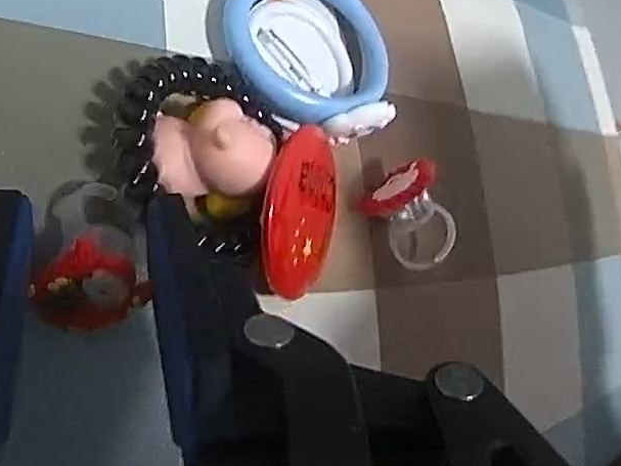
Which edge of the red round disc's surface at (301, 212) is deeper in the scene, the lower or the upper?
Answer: lower
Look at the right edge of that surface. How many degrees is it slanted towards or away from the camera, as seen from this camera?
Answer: away by 65°
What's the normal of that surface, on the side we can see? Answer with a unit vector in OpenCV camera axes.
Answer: (0.91, 0.10, -0.41)
